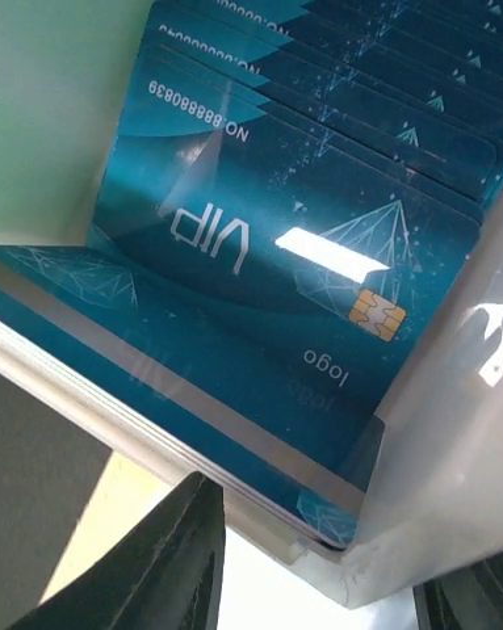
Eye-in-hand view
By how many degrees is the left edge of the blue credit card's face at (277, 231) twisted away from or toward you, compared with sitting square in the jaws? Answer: Away by 16 degrees.
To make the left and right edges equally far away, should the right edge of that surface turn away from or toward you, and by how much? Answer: Turn it away from me by 20 degrees.
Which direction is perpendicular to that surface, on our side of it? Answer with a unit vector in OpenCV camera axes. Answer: (-0.39, 0.06, -0.92)
